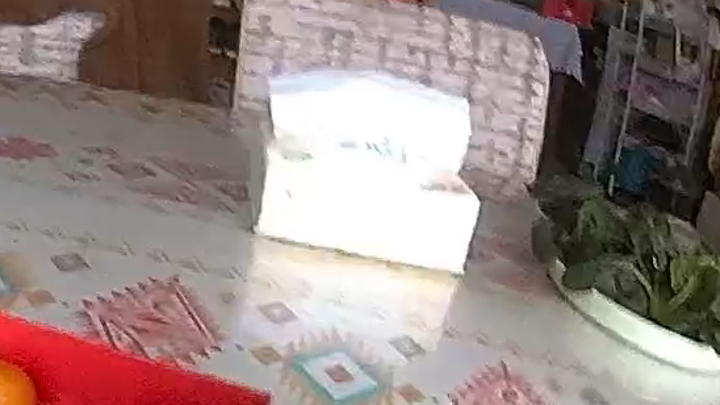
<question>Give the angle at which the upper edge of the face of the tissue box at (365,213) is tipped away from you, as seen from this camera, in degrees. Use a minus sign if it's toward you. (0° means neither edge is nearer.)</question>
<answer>-20</answer>
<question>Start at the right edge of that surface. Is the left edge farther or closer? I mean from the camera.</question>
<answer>Closer.</answer>
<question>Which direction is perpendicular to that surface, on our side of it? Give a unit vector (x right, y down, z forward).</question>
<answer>(0.19, 0.33, -0.93)</answer>
